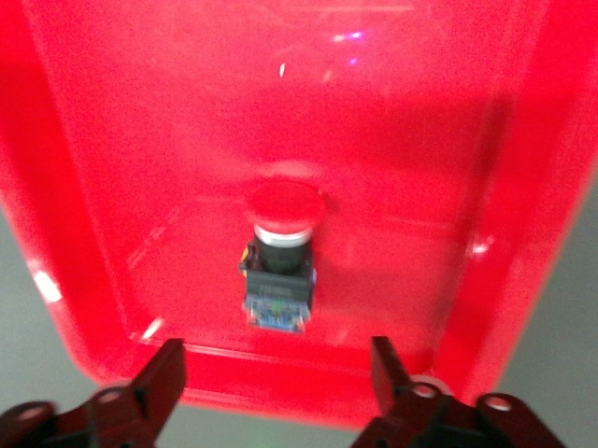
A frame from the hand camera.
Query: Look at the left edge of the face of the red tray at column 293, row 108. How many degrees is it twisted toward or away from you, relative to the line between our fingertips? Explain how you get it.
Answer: Normal (right, down, forward): (-0.15, 0.50, -0.86)
Line between the fingertips: (1.00, -0.02, -0.01)
Result: 8 degrees away
